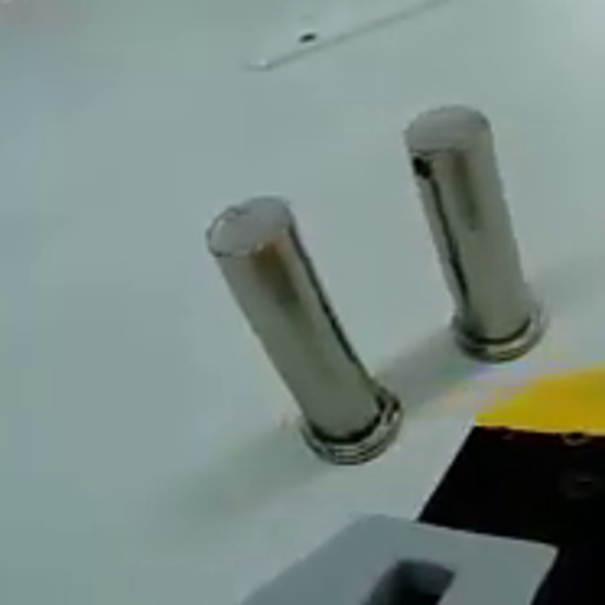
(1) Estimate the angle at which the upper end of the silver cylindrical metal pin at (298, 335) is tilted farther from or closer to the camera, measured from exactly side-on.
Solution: closer to the camera by 41 degrees
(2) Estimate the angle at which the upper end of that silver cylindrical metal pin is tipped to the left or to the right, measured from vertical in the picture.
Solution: to the left by 28 degrees
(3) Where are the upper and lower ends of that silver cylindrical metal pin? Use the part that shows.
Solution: (238, 206) and (371, 458)
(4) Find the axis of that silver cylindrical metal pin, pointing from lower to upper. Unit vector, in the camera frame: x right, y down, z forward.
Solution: x=-0.34, y=-0.72, z=-0.61
